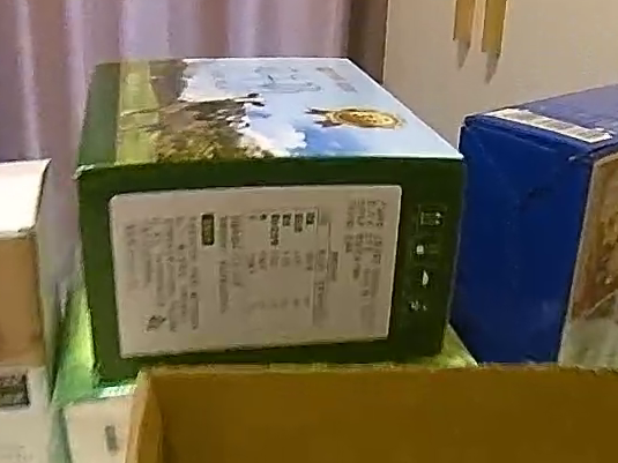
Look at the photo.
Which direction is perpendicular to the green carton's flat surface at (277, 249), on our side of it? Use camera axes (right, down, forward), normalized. x=0.19, y=0.36, z=-0.91
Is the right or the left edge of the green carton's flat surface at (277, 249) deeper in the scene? Right.
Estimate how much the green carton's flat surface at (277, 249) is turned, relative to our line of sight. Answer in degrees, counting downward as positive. 22
